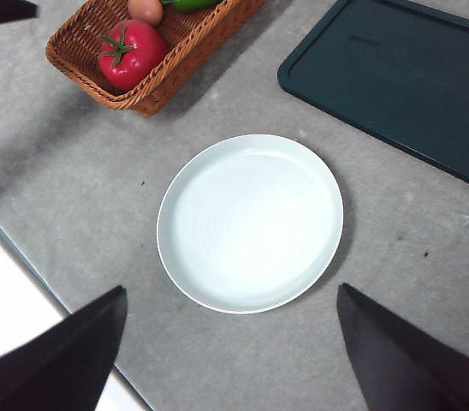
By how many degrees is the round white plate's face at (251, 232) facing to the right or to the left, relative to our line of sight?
14 degrees to the left.

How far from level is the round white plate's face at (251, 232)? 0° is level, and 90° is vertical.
0 degrees.

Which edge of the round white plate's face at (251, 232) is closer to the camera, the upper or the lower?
The lower edge.

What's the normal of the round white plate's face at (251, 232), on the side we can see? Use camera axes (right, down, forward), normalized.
[-0.27, -0.39, -0.88]

